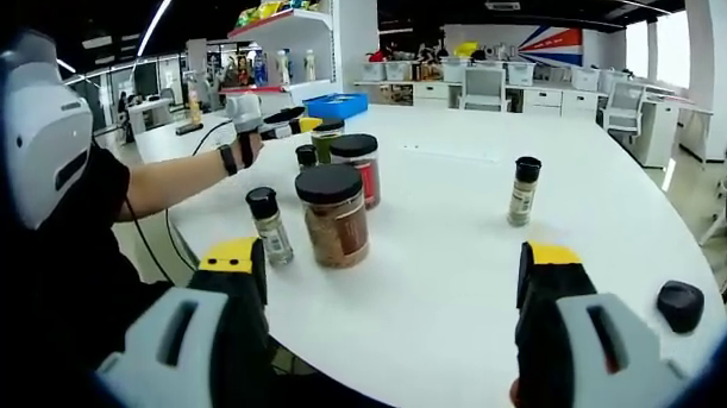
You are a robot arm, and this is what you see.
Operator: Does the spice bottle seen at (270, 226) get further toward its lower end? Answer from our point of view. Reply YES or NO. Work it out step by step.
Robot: Ends: lower (284, 263); upper (257, 187)
Axis, upper to lower (right, down, forward): [0.10, 0.84, 0.53]
Result: YES
